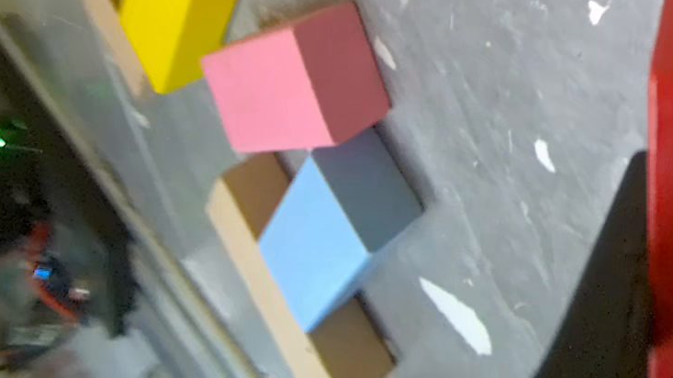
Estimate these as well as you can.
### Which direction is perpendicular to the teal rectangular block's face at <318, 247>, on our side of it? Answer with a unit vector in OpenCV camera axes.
[-0.80, 0.49, -0.36]

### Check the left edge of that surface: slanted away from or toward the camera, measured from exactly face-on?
away from the camera

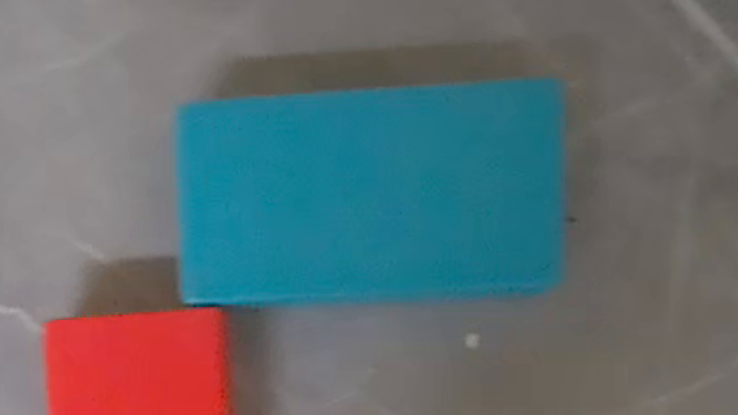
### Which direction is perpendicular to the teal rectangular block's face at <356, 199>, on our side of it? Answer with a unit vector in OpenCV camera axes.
[0.06, -0.17, -0.98]

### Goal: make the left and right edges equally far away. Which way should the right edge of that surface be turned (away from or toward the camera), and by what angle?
turn it 3 deg toward the camera

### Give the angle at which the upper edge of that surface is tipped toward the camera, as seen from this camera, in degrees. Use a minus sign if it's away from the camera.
-10

